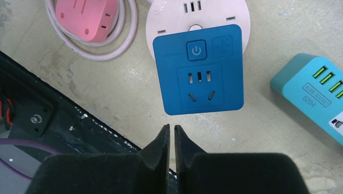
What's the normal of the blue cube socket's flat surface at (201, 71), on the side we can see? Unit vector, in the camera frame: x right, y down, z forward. x=-0.15, y=0.32, z=-0.94
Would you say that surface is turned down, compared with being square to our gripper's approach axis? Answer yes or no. No.
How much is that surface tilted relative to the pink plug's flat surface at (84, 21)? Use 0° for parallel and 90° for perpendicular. 11°.
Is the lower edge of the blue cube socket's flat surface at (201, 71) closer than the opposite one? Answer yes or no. No.
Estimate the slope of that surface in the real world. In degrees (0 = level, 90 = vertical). 1°.
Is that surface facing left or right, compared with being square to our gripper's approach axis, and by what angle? Left by 8°.
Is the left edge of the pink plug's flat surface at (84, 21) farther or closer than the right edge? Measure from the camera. Farther.
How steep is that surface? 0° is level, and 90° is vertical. 10°.
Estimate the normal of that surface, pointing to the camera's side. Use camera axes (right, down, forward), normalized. x=-0.32, y=0.22, z=-0.92
